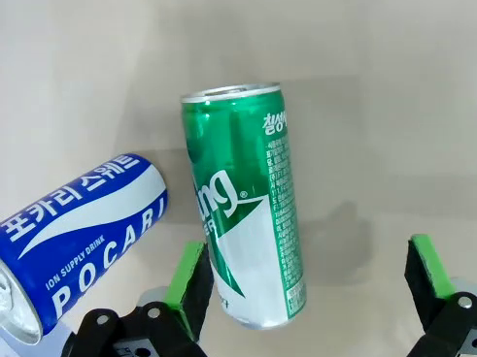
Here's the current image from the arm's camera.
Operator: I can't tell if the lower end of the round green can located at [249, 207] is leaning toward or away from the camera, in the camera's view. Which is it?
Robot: Away.
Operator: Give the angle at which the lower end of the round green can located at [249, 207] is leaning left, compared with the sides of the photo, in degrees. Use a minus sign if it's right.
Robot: -9
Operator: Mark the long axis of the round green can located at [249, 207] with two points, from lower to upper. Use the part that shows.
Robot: [271, 328] and [232, 85]
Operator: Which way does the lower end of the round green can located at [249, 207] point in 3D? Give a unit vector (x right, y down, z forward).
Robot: [0.14, 0.94, 0.30]
